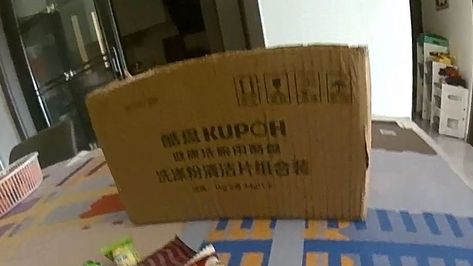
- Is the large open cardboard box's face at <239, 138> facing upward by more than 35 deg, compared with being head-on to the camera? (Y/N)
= N
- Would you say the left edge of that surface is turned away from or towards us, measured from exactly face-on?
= Away
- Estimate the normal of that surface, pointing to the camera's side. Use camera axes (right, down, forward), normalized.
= (-0.25, 0.34, -0.91)
